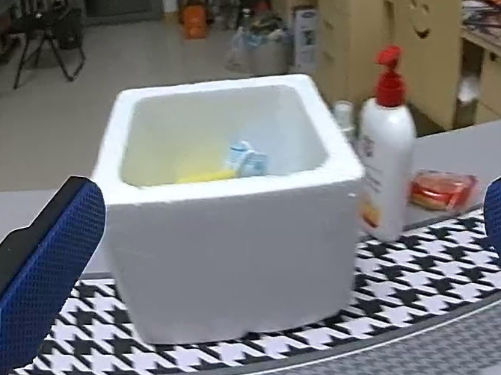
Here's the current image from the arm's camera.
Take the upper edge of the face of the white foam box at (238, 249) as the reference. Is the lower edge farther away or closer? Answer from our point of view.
farther away
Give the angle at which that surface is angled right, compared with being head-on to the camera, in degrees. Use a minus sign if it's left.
9
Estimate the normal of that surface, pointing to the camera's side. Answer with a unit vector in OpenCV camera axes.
[0.13, 0.61, -0.78]
